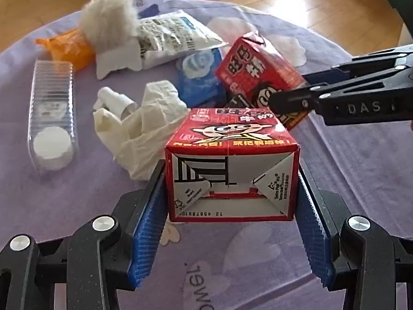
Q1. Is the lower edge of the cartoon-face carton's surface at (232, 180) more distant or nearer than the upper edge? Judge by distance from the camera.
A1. more distant

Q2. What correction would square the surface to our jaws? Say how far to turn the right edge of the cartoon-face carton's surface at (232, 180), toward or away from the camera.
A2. turn it toward the camera by 1°

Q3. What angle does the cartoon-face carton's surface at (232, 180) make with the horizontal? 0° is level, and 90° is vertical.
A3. 50°

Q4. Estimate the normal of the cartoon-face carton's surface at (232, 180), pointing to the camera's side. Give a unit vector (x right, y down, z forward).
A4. x=-0.04, y=0.30, z=-0.95

